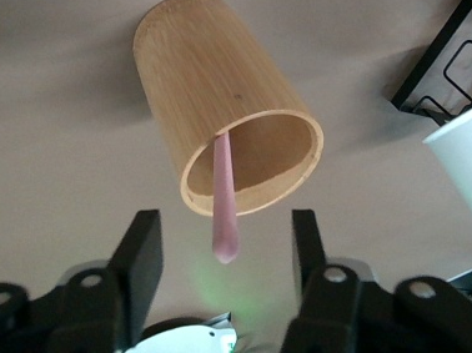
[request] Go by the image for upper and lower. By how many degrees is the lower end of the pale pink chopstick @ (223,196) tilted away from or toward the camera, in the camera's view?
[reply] toward by 62 degrees
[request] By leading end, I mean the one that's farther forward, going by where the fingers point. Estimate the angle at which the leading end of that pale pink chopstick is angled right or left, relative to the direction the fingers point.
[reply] left by 5 degrees
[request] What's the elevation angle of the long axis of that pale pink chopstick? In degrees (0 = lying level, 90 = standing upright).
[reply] 61 degrees
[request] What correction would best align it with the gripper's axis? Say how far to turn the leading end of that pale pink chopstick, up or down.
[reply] turn it down by 7 degrees
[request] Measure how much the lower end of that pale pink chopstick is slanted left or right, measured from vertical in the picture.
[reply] right by 2 degrees
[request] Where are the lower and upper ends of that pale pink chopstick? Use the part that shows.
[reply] (226,263) and (221,133)
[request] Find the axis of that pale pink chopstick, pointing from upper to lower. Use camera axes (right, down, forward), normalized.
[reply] x=0.05, y=0.46, z=-0.89
